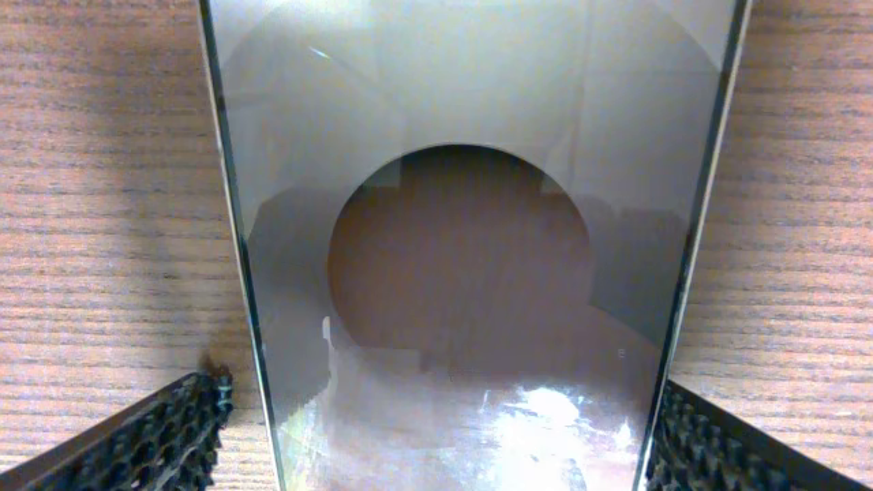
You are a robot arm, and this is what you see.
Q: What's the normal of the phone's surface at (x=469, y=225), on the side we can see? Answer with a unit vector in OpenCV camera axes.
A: (-0.02, 0.34, -0.94)
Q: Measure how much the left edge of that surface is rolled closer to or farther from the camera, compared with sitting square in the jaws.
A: 1 degree farther
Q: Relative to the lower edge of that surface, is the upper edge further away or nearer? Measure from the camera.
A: Nearer
